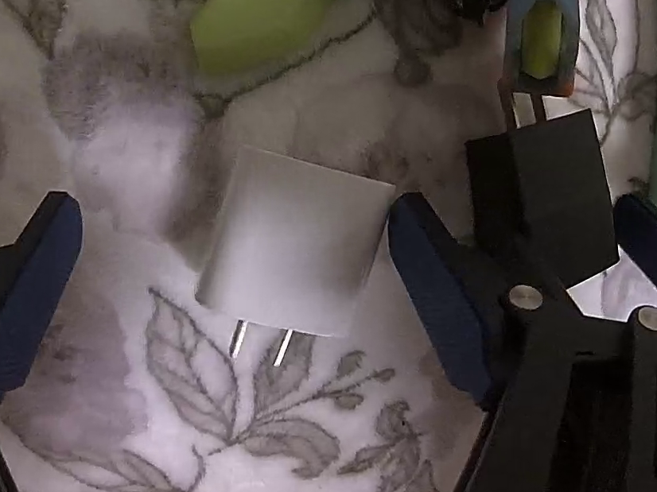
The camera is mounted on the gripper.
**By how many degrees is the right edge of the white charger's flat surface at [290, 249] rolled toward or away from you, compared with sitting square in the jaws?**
2° away

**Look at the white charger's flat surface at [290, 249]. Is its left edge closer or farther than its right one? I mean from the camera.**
closer

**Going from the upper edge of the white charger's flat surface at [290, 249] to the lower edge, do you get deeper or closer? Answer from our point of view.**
deeper

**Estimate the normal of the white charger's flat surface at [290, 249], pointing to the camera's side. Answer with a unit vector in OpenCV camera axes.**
[0.24, 0.22, -0.94]

